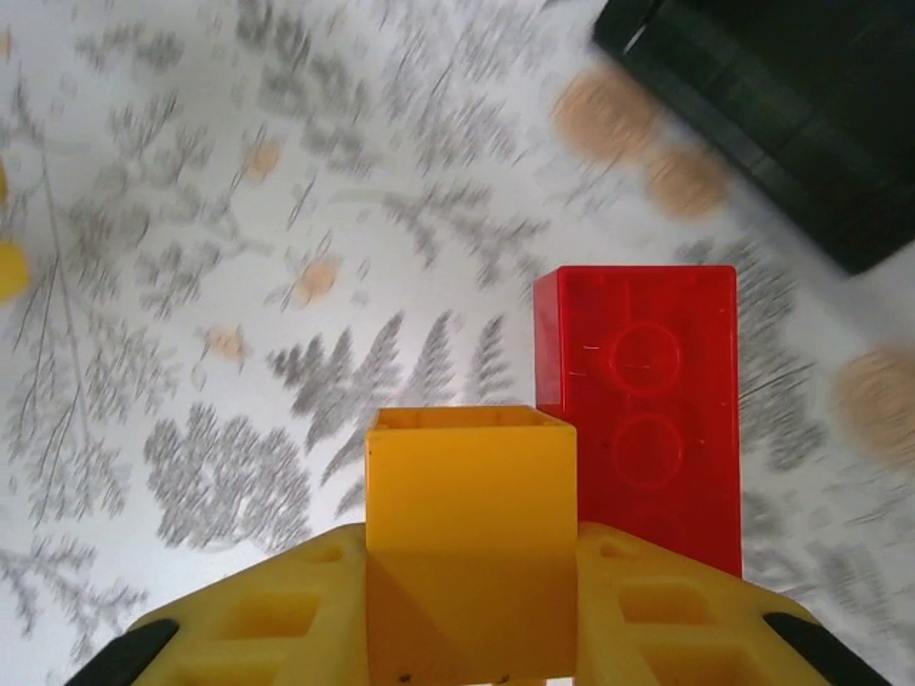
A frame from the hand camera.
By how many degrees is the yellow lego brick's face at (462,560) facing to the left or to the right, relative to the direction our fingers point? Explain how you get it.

Normal (right, down, forward): (0.04, -0.04, -1.00)
Fingers: (0.00, -0.42, 0.91)
Result: to the right by 3°

